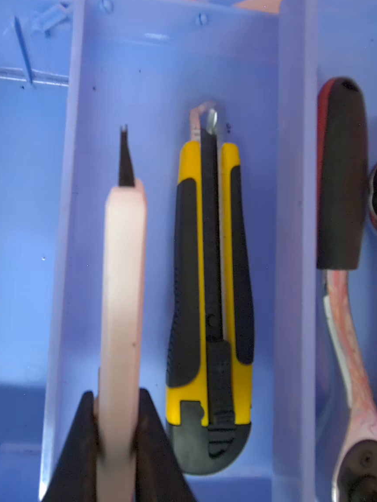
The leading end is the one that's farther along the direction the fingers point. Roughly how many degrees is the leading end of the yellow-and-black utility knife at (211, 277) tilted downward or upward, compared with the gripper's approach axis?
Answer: 56° up
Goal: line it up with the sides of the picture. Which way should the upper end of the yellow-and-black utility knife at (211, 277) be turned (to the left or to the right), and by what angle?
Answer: Turn it 1° right
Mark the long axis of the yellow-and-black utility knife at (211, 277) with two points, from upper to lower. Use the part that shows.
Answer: (207, 102) and (214, 480)
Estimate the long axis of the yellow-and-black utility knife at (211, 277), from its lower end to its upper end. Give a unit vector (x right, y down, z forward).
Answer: x=-0.01, y=-1.00, z=0.09
